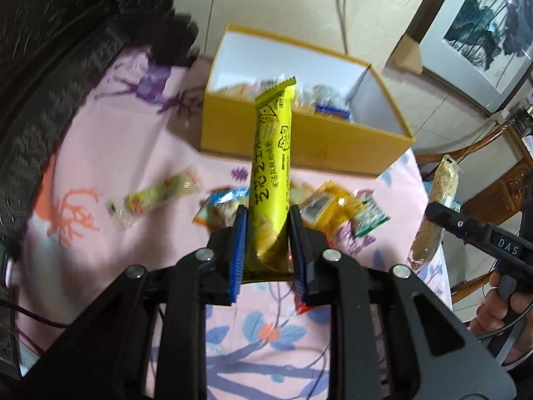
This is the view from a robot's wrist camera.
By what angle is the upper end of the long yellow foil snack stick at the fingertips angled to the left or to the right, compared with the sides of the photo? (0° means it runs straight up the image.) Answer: to the right by 3 degrees
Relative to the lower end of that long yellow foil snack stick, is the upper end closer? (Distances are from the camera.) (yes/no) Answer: no
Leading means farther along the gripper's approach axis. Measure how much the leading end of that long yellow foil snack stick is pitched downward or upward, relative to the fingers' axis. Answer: upward by 45 degrees
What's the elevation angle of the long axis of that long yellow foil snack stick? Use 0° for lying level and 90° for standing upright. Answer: 9 degrees
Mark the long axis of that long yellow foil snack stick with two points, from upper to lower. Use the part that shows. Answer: (276, 76) and (265, 282)
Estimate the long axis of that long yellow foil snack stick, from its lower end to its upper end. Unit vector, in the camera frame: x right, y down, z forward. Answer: (0.06, -0.95, 0.31)
